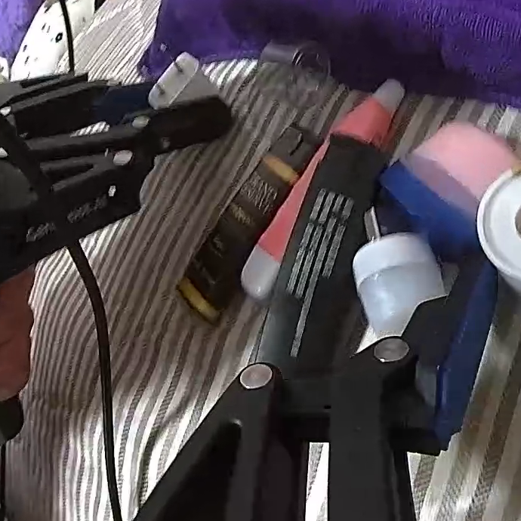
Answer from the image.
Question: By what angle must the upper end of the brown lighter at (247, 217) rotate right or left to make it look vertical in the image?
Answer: Turn it left by 33 degrees.

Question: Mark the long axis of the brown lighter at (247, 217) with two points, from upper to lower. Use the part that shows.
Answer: (310, 127) and (192, 311)

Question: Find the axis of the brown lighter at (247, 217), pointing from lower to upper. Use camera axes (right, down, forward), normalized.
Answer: [0.56, -0.83, -0.02]

